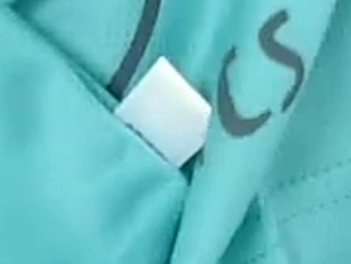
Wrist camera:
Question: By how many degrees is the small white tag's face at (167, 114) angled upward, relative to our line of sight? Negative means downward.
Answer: -7

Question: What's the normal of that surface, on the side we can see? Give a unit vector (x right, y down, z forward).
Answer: (0.00, 0.15, -0.99)

